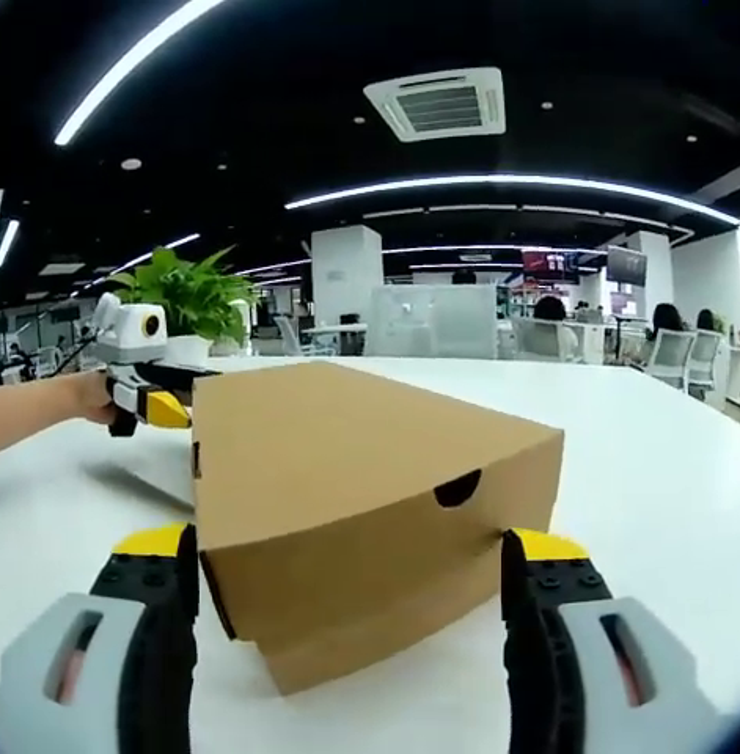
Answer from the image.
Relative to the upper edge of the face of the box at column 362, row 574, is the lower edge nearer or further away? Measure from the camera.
Further away
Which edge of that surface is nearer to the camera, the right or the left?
The left edge
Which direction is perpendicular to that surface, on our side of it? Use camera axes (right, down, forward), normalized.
x=0.47, y=0.15, z=-0.87
